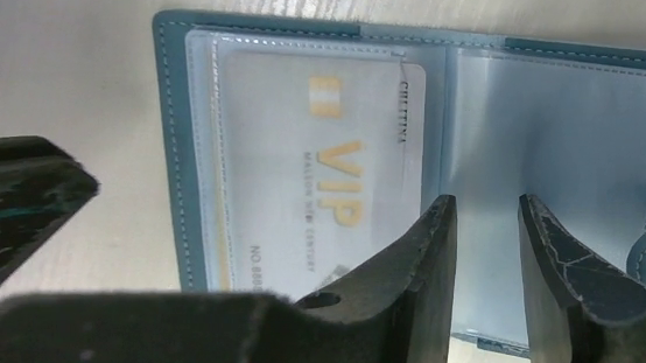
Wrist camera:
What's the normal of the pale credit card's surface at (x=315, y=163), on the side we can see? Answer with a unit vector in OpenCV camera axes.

[-0.35, 0.30, -0.89]

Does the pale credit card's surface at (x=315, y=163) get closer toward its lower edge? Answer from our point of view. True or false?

False

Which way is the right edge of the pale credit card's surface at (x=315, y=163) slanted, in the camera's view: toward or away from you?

Toward me

